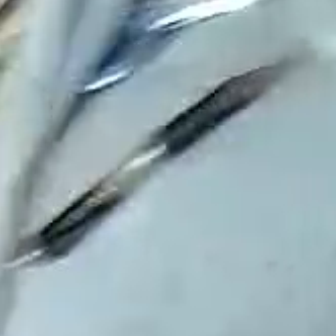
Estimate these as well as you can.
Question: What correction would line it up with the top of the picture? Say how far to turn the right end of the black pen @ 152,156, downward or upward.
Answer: Turn it 38° downward.

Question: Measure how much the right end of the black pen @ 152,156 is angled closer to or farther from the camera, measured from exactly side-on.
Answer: 40° closer to the camera.

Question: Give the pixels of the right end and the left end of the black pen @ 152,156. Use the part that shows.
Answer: 287,55 and 23,264

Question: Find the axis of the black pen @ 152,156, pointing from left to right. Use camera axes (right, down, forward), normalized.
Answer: [0.64, -0.45, -0.62]

